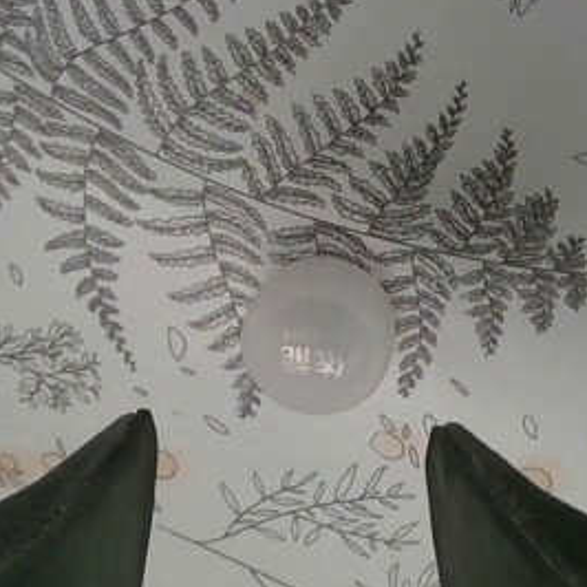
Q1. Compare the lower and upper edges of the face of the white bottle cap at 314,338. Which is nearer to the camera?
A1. The upper edge.

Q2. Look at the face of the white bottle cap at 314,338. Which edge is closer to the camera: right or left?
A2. The right edge.

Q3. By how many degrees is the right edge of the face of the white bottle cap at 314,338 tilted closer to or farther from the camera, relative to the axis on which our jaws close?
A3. Closer to the camera by 8°.

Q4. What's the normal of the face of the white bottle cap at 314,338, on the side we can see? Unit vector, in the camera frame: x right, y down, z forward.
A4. x=-0.15, y=0.31, z=-0.94

